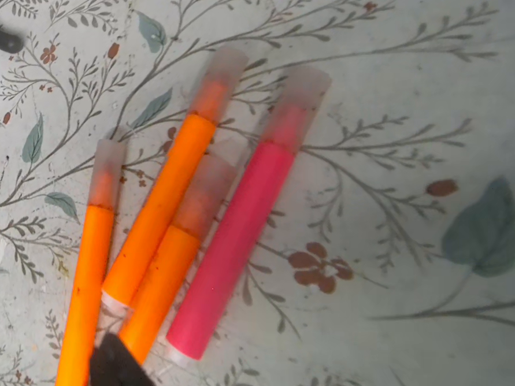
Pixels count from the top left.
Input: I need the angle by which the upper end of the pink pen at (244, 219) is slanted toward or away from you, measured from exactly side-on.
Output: 4° away from me
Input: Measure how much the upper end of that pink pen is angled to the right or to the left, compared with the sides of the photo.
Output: 25° to the right
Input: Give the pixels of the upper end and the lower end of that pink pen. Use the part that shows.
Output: (314, 68) and (176, 362)
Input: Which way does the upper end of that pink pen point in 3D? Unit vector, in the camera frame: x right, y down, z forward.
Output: [0.41, -0.90, 0.13]
